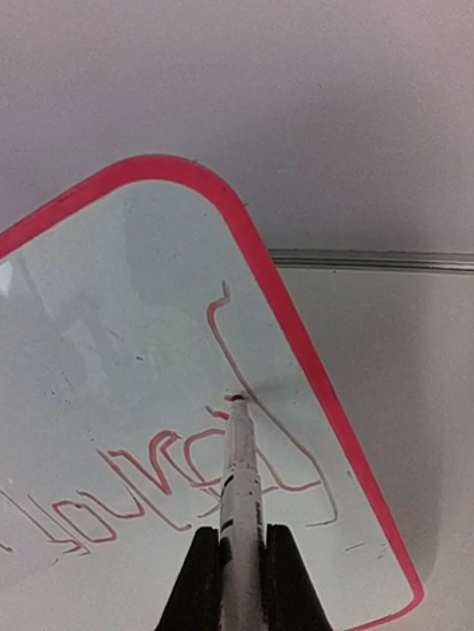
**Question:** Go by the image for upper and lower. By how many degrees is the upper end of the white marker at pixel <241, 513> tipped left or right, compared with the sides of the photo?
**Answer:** 0 degrees

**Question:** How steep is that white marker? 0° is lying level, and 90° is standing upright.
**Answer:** 35 degrees

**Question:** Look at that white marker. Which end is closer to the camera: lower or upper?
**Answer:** the lower end

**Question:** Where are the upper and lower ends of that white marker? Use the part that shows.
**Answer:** <241, 396> and <240, 630>

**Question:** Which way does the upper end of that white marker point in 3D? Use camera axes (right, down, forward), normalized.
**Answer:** (0.01, -0.26, 0.97)

